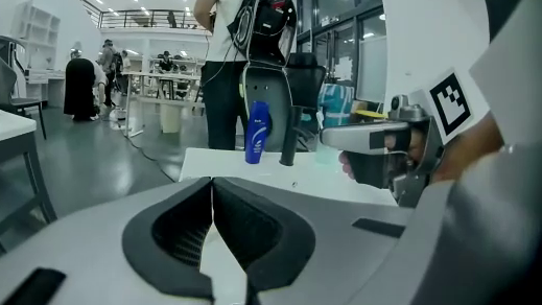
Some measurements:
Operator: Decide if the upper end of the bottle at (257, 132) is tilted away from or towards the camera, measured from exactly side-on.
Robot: towards
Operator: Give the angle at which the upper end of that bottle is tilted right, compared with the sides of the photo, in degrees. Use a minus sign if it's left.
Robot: 8
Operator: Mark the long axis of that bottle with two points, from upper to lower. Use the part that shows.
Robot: (261, 101) and (252, 164)
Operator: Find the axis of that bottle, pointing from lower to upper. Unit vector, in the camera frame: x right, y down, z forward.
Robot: (0.17, -0.91, -0.38)
